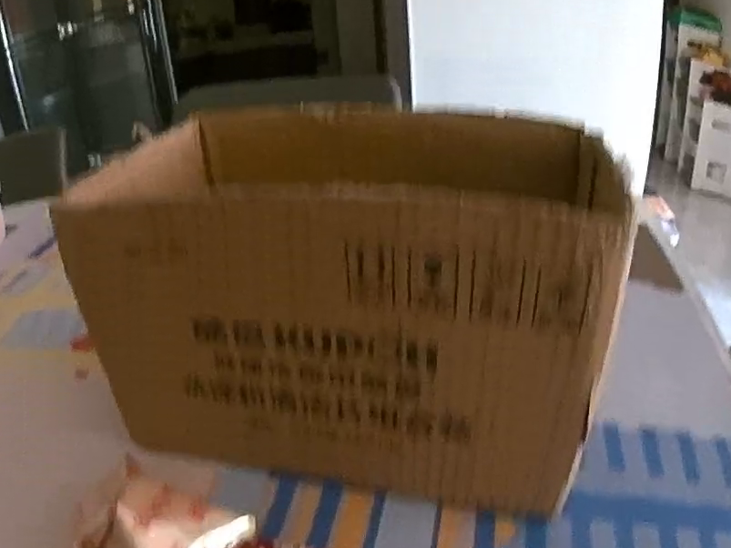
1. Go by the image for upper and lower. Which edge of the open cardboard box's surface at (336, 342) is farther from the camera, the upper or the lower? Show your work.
Normal (right, down, forward): [-0.27, 0.48, -0.84]
Result: Lower.
